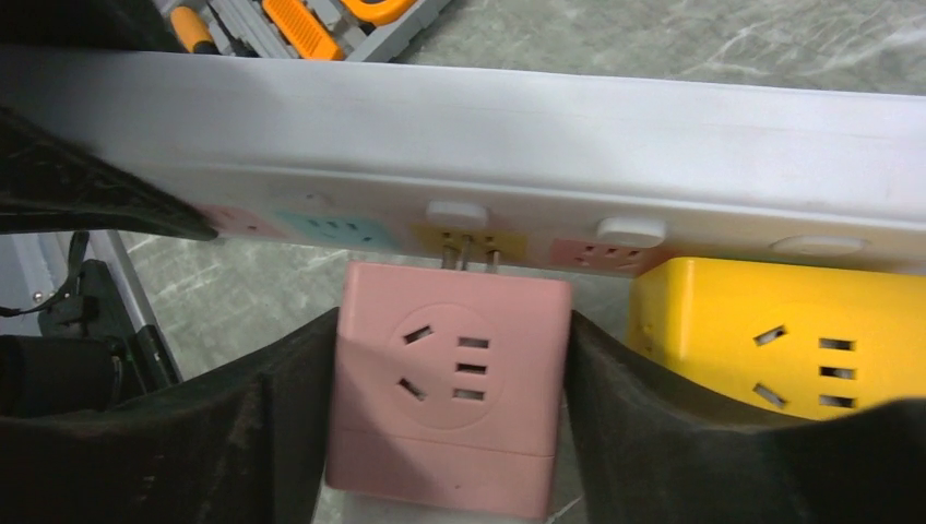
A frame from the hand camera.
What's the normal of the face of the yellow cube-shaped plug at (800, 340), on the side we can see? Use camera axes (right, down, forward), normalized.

[-0.17, -0.15, -0.97]

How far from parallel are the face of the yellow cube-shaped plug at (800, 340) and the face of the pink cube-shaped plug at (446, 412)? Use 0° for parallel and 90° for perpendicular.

7°

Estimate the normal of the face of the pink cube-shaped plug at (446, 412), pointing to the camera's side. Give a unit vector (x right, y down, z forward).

[-0.11, -0.06, -0.99]

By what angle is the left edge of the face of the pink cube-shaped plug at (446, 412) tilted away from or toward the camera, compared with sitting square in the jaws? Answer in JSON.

{"direction": "away", "degrees": 5}

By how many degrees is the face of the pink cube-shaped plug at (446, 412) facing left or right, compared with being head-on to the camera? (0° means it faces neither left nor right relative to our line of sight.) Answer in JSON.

{"direction": "left", "degrees": 8}

